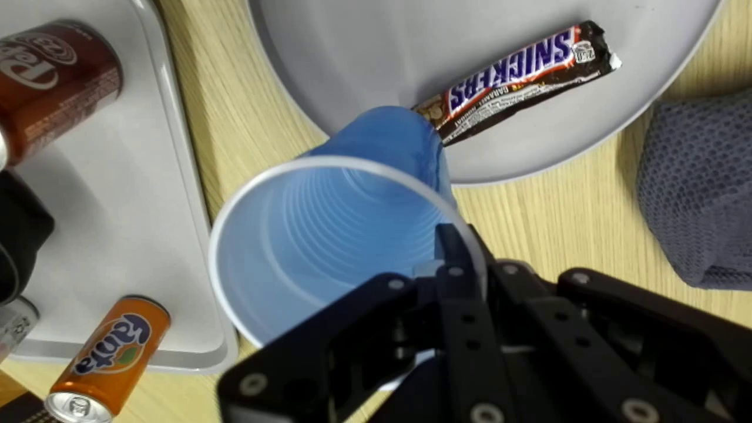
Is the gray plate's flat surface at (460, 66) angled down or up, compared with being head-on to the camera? Down
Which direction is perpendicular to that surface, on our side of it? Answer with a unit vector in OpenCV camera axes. [-0.09, 0.54, -0.84]
